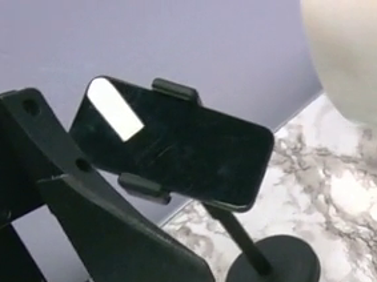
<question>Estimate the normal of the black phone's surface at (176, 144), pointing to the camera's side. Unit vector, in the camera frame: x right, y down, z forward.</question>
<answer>(-0.17, -0.44, -0.88)</answer>
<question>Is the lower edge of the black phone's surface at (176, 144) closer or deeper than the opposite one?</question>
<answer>Closer</answer>
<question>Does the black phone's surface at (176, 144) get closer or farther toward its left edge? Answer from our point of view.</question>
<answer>Farther</answer>
